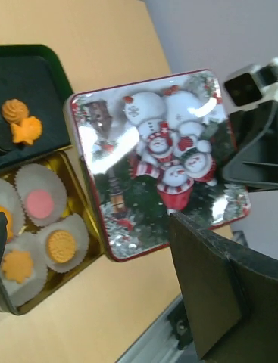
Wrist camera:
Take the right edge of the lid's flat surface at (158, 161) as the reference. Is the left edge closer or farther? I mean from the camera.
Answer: closer
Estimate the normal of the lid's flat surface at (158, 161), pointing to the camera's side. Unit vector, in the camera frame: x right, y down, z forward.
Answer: [0.39, -0.04, -0.92]
